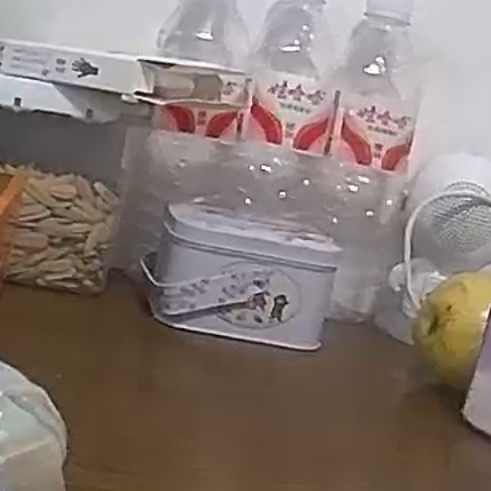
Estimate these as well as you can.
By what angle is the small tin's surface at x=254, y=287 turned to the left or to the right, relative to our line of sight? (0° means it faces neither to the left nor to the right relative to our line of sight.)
right by 14 deg
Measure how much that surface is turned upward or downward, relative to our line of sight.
down by 12 deg
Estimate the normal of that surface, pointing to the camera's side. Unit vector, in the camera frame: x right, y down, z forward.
x=0.23, y=0.16, z=-0.96
